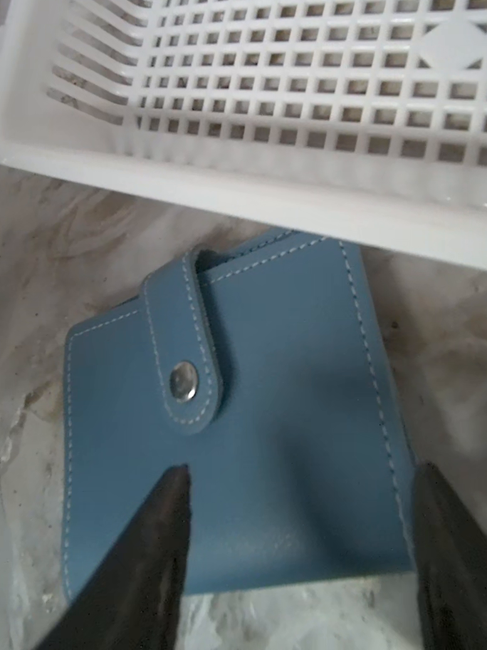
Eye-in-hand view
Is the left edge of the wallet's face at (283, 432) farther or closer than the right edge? farther
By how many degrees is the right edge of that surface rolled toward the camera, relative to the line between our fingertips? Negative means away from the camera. 27
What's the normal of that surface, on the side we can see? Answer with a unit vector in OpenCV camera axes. [-0.55, -0.07, -0.83]
